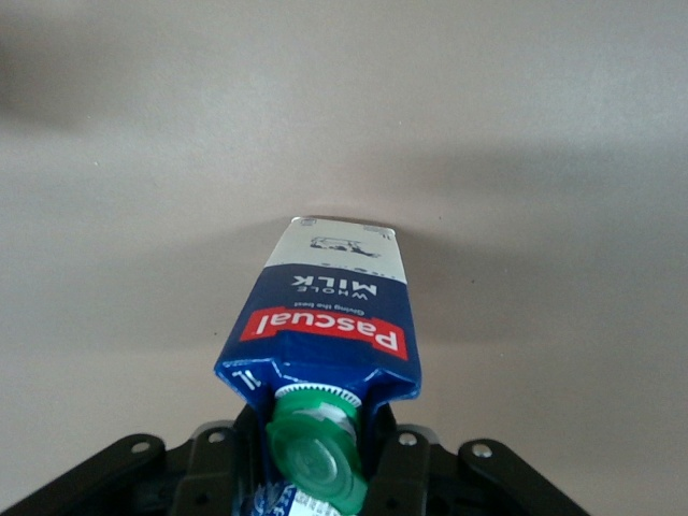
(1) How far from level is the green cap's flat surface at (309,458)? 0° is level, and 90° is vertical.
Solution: 16 deg.
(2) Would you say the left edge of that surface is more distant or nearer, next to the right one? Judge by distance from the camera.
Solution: More distant.
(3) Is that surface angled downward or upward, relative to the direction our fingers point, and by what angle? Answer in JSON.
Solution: {"direction": "down", "degrees": 7}
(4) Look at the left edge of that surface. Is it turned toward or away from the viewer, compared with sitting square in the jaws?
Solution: Away.
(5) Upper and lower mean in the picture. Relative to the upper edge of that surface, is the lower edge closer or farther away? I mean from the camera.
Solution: Farther away.
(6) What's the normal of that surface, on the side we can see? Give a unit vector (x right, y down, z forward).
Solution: [-0.32, 0.20, -0.93]
